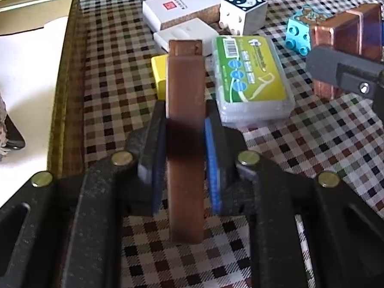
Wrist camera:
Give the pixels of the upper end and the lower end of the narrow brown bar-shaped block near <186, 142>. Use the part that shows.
<184, 39> and <189, 243>

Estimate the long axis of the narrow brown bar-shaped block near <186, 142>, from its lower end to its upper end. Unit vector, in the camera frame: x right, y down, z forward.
x=-0.02, y=-0.97, z=-0.25

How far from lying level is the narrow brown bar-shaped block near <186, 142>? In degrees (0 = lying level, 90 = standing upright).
43 degrees.

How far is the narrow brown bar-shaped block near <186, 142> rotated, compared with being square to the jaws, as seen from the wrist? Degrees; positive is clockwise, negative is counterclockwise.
-2

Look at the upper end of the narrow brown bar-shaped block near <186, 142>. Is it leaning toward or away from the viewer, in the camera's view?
Toward the viewer.

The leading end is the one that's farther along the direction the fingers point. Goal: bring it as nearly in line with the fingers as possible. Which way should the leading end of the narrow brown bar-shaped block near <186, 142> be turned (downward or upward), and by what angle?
Turn it downward by 66 degrees.

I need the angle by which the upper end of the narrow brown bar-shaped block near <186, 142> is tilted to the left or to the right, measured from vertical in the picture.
To the left by 1 degree.

